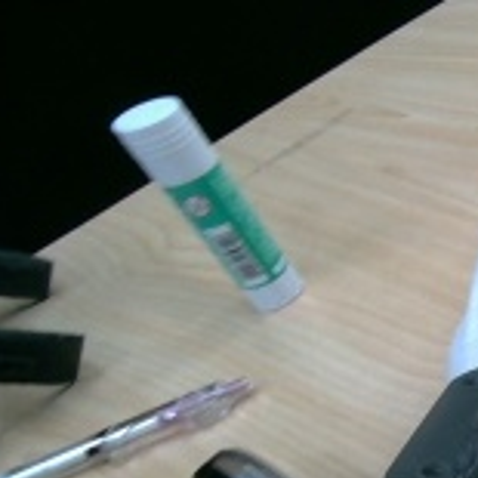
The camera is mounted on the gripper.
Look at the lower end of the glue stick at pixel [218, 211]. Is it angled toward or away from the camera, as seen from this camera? Away.
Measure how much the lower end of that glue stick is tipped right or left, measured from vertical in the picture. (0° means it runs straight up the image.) Right by 36 degrees.
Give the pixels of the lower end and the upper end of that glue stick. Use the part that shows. [285, 305] and [140, 104]
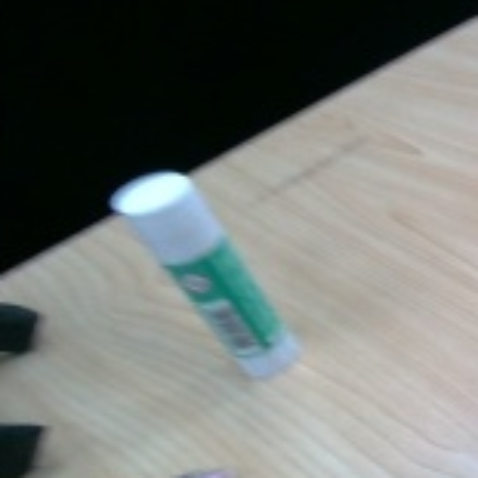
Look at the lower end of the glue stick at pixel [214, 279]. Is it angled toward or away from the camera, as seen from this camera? Away.
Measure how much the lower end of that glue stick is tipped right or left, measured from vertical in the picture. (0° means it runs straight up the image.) Right by 35 degrees.
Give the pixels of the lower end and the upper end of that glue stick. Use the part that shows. [279, 371] and [143, 177]
